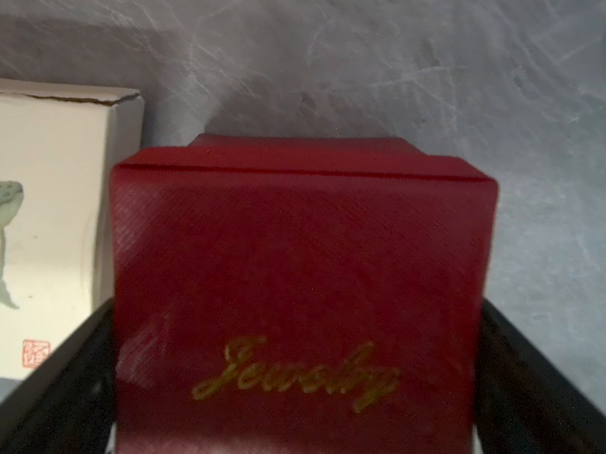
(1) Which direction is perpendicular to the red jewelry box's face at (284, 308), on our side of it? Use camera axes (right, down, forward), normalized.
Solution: (0.02, 0.34, -0.94)
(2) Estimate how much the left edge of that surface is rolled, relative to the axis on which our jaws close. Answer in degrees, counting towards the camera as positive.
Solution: 1
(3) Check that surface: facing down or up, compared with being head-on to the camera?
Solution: down
